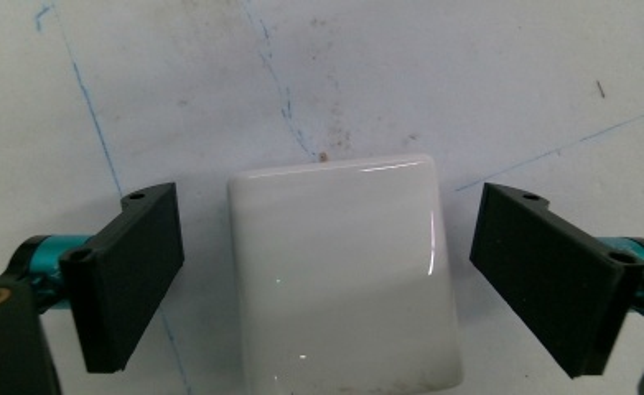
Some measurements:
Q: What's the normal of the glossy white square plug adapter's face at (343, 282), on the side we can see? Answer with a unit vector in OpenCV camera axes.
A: [0.09, -0.11, -0.99]
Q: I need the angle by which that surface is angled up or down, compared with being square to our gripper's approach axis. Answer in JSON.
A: {"direction": "up", "degrees": 24}
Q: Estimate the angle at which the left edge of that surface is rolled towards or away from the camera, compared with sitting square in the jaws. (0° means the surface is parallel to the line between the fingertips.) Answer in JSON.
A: {"direction": "towards", "degrees": 1}
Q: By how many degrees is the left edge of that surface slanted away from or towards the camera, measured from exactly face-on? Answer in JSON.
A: {"direction": "towards", "degrees": 8}
